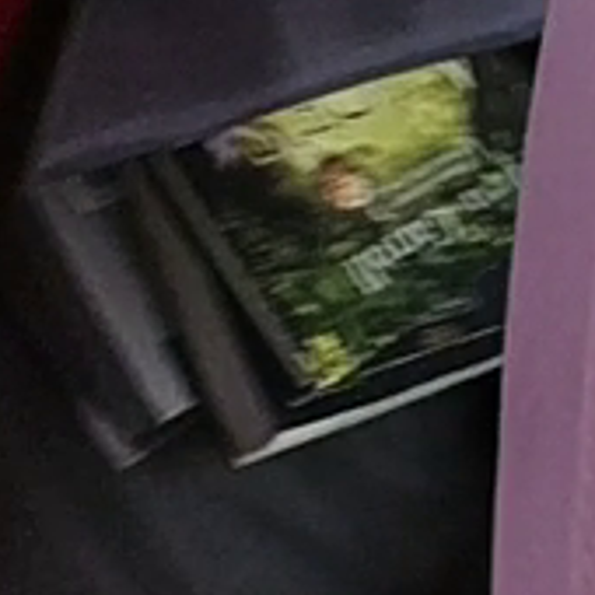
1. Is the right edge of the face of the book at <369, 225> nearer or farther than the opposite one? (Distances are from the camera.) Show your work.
Normal (right, down, forward): (0.49, -0.43, -0.76)
Result: Farther
